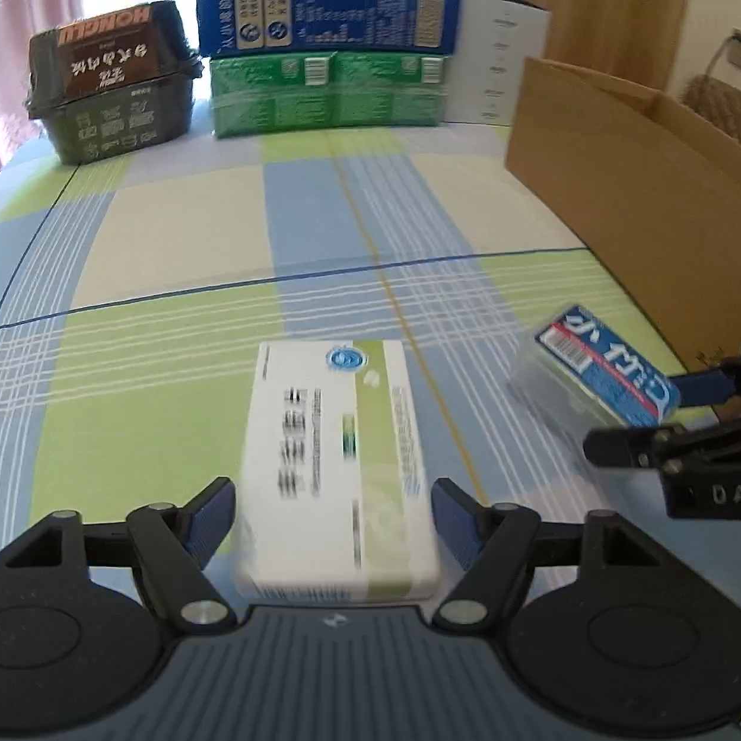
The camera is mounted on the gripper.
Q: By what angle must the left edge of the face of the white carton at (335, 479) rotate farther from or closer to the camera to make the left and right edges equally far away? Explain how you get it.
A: Normal (right, down, forward): [0.06, -0.69, -0.72]
Result: 0°
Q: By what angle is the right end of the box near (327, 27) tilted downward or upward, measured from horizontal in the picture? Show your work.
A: Ends: right (456, 37); left (198, 36)
Result: 0°
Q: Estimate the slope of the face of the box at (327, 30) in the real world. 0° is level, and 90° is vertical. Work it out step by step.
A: Normal (right, down, forward): [0.25, 0.77, -0.59]
Up: [0.09, -0.61, -0.78]
Result: 89°
